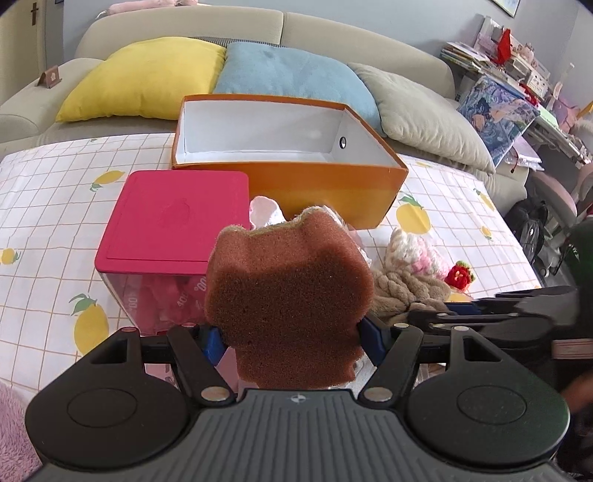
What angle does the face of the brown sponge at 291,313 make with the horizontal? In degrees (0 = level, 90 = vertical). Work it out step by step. Normal (right, down, forward): x=0.08, y=0.38, z=-0.92
Up: x=0.20, y=-0.65, z=-0.73
Result: 64°.
